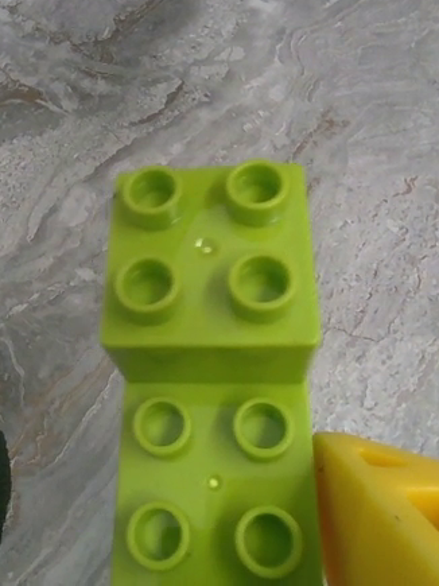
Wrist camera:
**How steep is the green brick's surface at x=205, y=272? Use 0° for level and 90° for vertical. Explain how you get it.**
Normal (right, down, forward): (-0.02, -0.36, -0.93)
Up: (0.02, -0.45, -0.89)
Result: 6°

